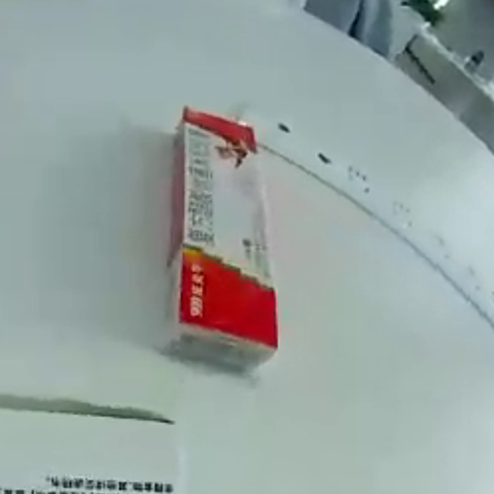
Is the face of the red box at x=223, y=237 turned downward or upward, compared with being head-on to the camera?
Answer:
up
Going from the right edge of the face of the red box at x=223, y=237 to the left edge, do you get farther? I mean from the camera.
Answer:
no
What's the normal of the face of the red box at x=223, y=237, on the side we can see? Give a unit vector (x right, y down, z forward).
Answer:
(0.45, -0.59, -0.67)
